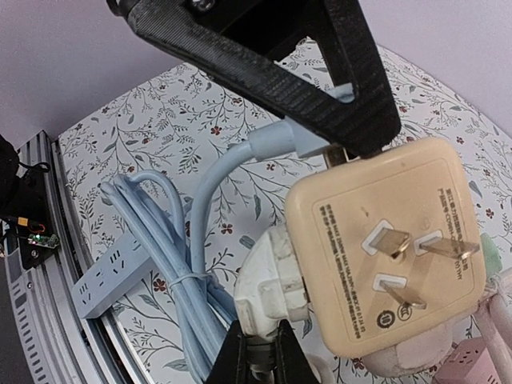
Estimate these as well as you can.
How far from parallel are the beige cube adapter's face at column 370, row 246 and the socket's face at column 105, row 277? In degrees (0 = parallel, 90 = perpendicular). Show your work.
Normal (right, down, forward): x=-0.21, y=-0.06, z=-0.98
Other normal: x=-0.29, y=-0.29, z=-0.91
Result: 15°
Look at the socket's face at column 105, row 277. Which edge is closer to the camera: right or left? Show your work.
Normal (right, down, forward): x=-0.29, y=-0.29, z=-0.91
Result: Right
